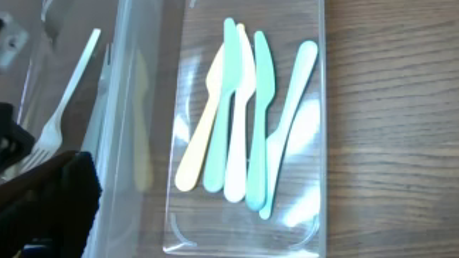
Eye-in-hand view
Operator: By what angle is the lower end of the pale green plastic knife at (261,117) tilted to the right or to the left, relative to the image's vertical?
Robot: to the left by 4 degrees
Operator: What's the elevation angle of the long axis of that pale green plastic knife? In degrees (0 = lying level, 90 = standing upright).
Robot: 1 degree
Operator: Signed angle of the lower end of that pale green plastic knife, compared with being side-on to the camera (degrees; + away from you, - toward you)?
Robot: -6
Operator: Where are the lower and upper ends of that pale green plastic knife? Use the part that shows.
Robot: (254,210) and (267,32)
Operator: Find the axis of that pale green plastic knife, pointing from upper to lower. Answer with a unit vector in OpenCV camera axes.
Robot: (-0.08, 0.99, -0.08)
